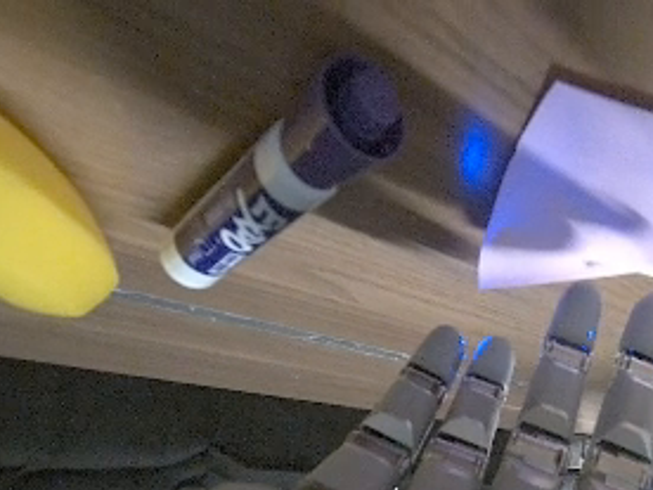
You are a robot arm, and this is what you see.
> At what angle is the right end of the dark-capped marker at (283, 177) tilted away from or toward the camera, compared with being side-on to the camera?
toward by 58 degrees
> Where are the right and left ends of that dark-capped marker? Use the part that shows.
(393, 79) and (170, 277)
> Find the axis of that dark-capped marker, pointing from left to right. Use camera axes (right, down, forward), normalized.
x=0.49, y=-0.31, z=-0.81
